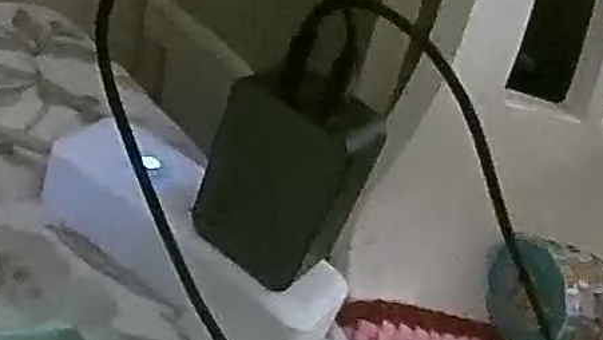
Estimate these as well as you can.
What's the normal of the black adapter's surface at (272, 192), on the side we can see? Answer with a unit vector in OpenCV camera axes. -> (-0.40, 0.33, -0.86)
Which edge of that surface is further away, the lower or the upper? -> the lower edge
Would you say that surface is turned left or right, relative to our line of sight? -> left
